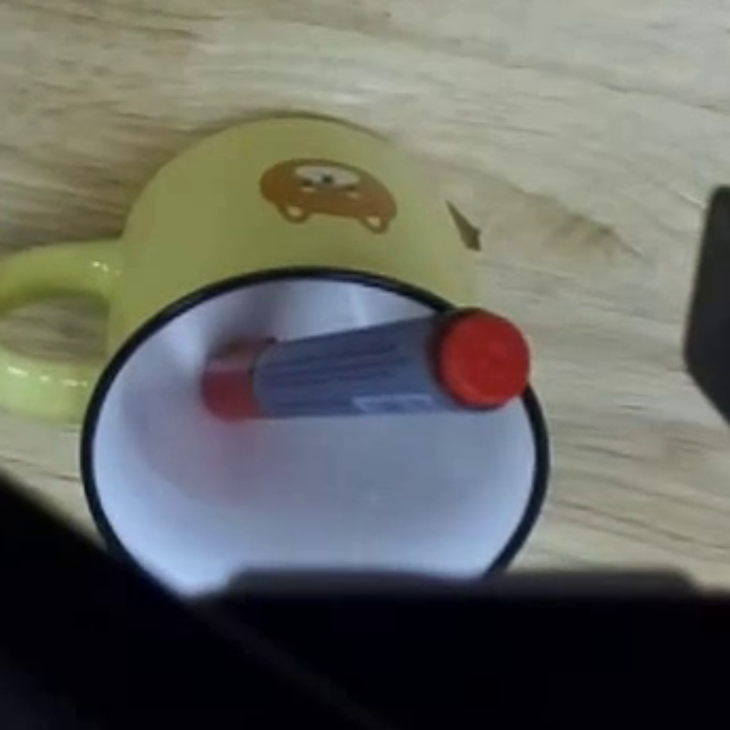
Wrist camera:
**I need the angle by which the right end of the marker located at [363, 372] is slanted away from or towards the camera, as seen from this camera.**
Towards by 54 deg.

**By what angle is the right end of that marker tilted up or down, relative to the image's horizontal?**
Up by 5 deg.

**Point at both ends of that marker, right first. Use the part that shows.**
[531, 358] and [201, 385]

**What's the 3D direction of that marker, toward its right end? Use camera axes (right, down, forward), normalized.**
(0.60, -0.07, -0.80)

